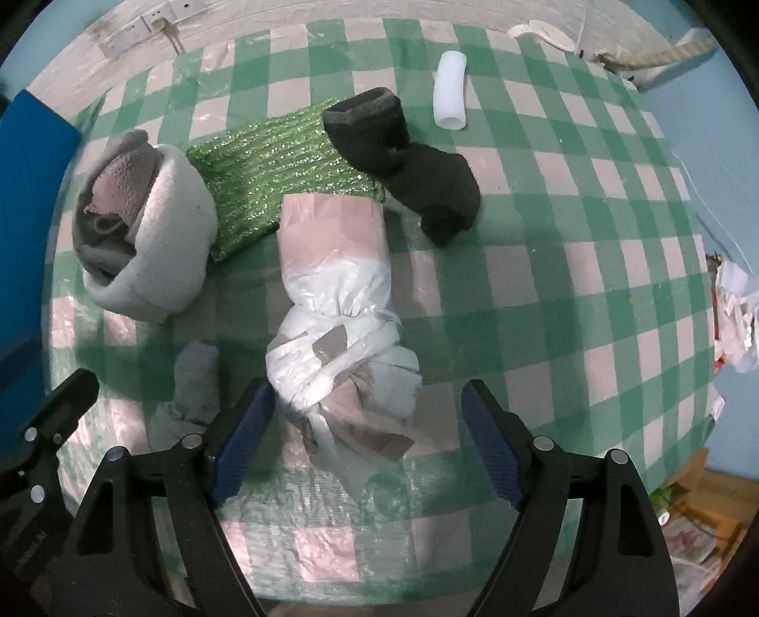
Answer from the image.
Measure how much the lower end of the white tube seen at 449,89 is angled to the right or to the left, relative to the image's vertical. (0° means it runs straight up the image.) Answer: 1 degree left.
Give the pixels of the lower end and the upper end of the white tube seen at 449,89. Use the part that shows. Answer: 448,129 and 449,50
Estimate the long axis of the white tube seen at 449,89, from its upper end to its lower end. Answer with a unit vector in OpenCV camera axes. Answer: x=-0.14, y=0.99, z=0.07
